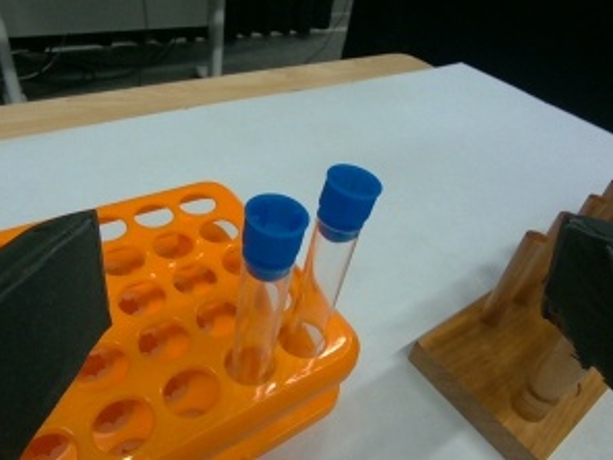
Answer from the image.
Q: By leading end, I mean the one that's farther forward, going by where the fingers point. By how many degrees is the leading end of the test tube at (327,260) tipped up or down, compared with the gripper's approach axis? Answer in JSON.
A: {"direction": "down", "degrees": 69}
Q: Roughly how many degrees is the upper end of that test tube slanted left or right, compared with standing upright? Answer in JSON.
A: {"direction": "right", "degrees": 2}
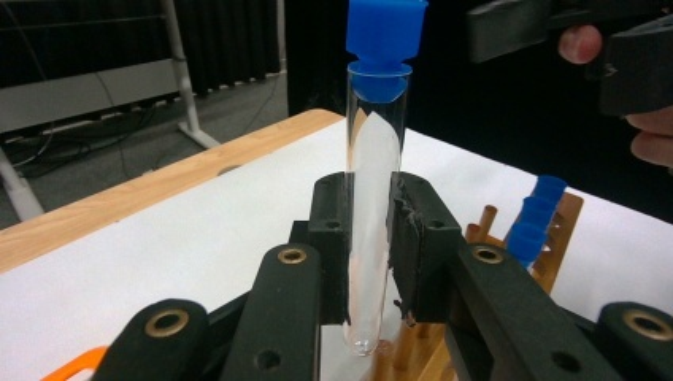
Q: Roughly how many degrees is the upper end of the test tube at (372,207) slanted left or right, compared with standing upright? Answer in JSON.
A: {"direction": "left", "degrees": 3}
